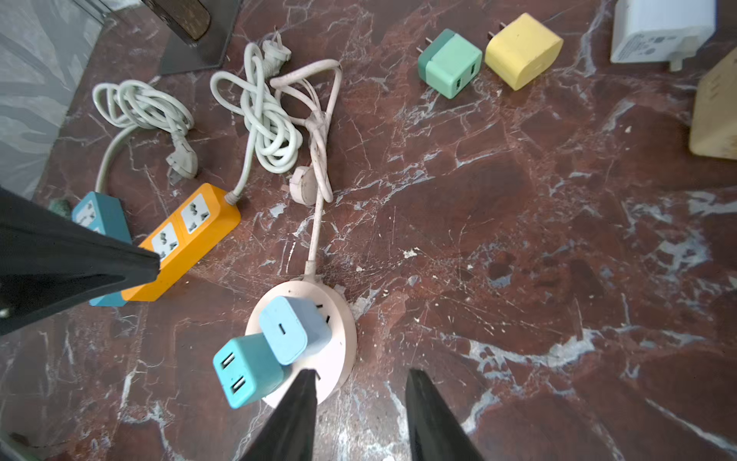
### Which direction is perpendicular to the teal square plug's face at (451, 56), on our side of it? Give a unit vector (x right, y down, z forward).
(-0.24, -0.19, -0.95)

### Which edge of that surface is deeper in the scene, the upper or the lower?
Upper

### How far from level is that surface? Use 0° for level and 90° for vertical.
4°

